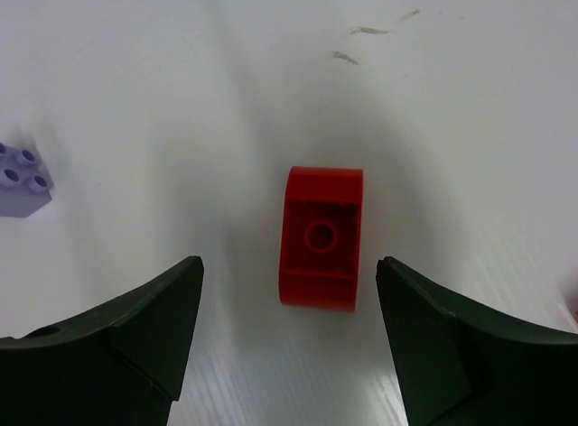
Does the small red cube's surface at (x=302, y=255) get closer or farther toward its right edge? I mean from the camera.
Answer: closer
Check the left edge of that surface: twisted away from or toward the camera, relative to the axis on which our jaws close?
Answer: away
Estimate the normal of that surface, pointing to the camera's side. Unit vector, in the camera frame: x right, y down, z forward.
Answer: x=-0.21, y=-0.10, z=-0.97
